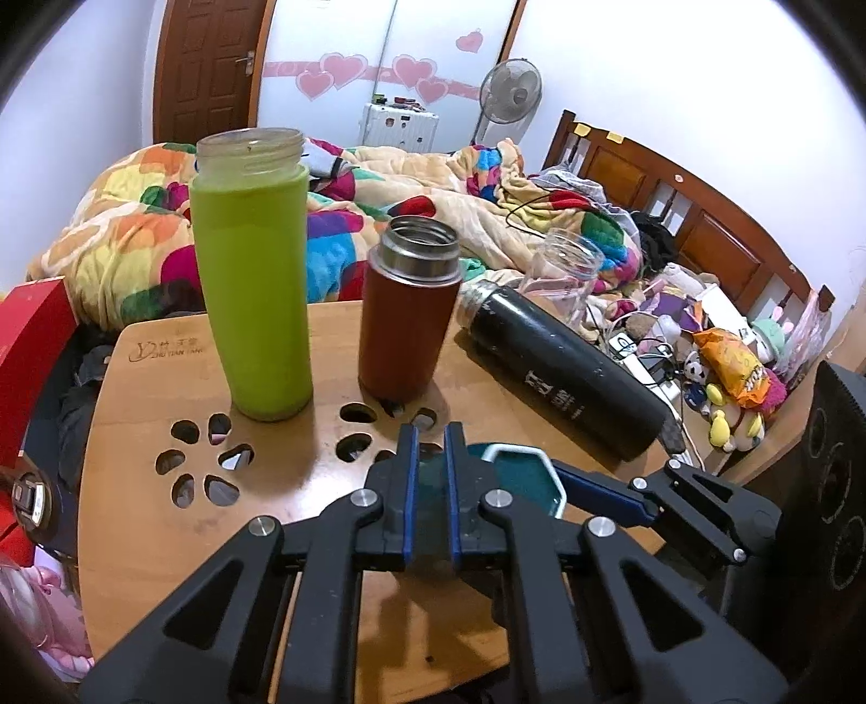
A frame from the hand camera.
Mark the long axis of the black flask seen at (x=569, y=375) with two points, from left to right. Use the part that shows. (x=479, y=306) and (x=655, y=447)
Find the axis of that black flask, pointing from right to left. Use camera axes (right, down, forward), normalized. [-0.71, -0.60, 0.37]
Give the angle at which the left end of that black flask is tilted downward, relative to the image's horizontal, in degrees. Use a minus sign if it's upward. -39
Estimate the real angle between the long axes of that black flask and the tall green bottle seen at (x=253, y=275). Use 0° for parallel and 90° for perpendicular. 87°
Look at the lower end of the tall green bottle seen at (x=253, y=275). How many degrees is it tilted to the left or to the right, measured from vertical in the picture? to the right by 7°
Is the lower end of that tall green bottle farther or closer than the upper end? farther
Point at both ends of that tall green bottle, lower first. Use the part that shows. (x=282, y=420) and (x=247, y=128)
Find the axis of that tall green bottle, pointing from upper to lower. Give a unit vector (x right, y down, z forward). [-0.19, 0.72, 0.67]
